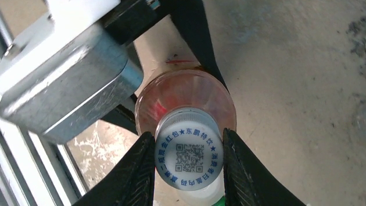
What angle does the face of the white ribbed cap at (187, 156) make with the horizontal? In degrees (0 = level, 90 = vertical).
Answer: 4 deg.
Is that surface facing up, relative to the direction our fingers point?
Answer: Yep.
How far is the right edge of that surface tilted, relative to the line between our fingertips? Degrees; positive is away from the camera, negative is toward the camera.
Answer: 1
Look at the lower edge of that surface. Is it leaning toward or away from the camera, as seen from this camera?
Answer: Away from the camera.
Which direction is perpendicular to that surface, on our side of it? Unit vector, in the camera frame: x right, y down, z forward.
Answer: (-0.01, 0.24, -0.97)
